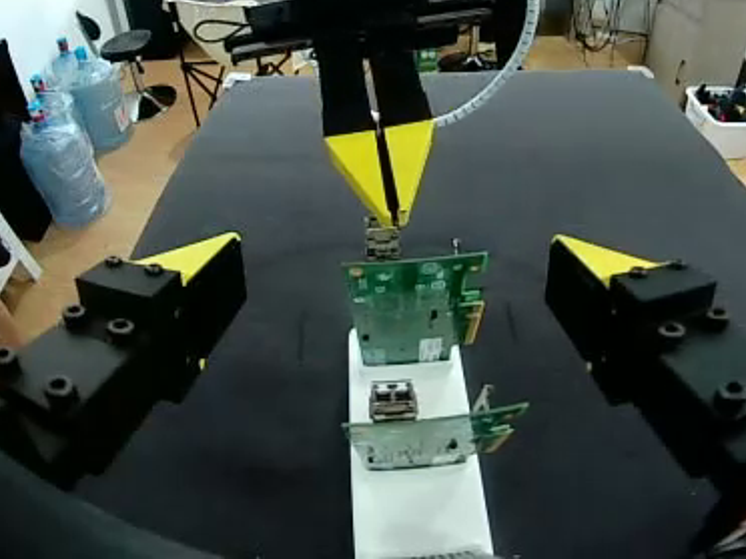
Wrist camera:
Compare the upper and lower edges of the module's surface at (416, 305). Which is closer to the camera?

Upper.

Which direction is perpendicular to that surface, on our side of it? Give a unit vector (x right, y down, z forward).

(0.02, 0.82, -0.57)

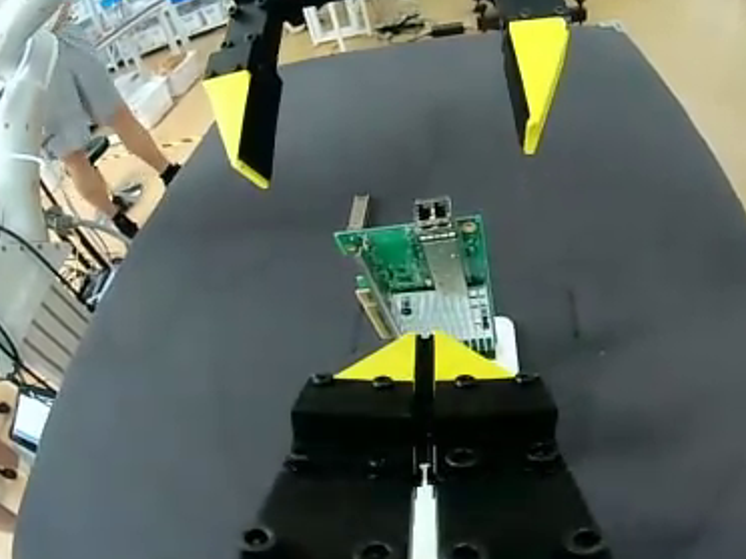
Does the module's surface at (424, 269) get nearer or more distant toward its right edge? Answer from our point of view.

Nearer.

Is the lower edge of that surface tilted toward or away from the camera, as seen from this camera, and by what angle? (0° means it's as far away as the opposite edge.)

Away by 47°.

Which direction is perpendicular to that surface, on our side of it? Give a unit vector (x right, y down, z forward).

(-0.19, 0.74, -0.65)

